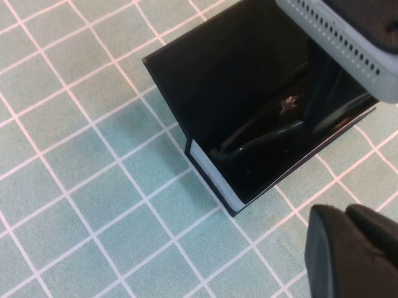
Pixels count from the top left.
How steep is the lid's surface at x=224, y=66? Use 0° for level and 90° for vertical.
13 deg
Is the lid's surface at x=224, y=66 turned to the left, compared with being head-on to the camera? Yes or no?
No
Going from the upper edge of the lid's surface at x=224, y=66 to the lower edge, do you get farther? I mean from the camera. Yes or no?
No
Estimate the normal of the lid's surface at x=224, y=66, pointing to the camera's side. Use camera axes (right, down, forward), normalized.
[0.14, -0.11, -0.98]
